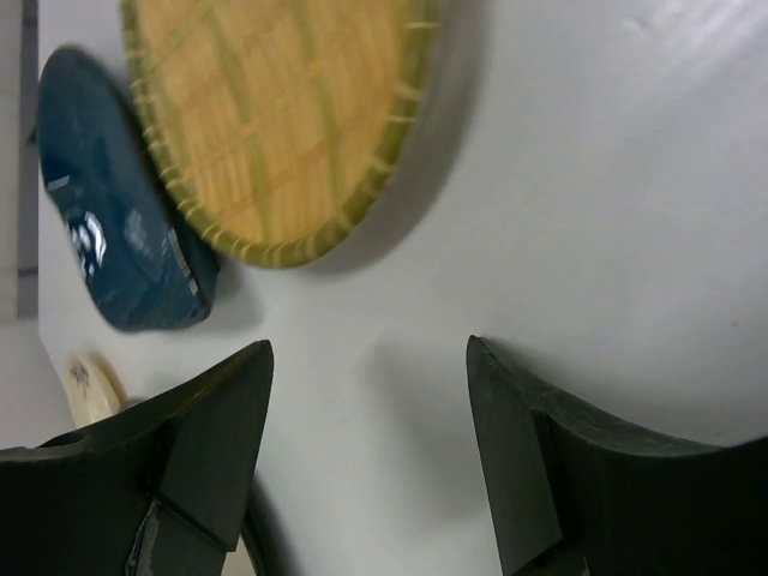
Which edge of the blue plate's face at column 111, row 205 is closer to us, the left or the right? The right edge
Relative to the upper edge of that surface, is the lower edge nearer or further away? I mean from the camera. Further away
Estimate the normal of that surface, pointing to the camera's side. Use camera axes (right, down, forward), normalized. x=-0.65, y=0.24, z=-0.72
